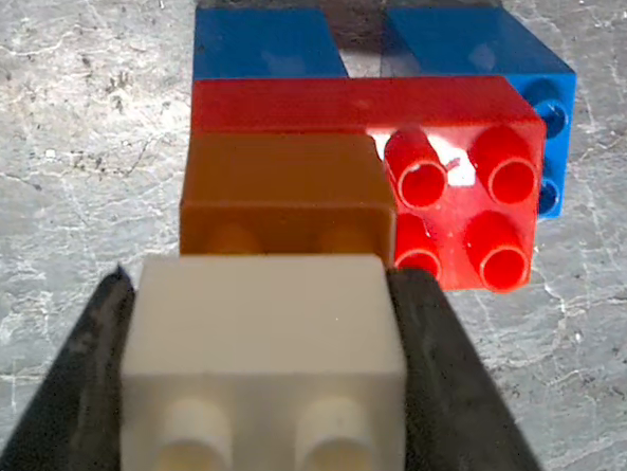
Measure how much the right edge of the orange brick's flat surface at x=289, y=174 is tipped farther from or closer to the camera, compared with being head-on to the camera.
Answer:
Farther from the camera by 2 deg.
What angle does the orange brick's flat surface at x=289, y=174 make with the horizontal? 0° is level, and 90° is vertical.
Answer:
90 deg.
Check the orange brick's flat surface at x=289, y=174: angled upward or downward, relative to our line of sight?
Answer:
Upward.
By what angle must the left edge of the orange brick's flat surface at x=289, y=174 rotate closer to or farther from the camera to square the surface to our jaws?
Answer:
Turn it farther from the camera by 1 deg.
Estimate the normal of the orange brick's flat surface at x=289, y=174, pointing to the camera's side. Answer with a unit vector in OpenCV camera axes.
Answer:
(0.03, -0.82, -0.57)
